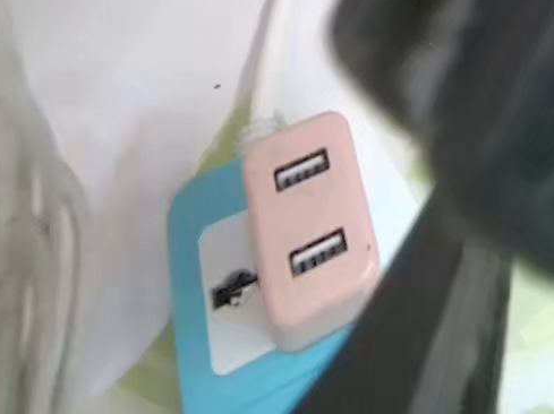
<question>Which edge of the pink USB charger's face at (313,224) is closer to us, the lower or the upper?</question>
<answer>The lower edge</answer>
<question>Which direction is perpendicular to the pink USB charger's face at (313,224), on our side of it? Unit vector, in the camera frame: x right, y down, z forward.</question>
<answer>(-0.13, -0.18, -0.98)</answer>
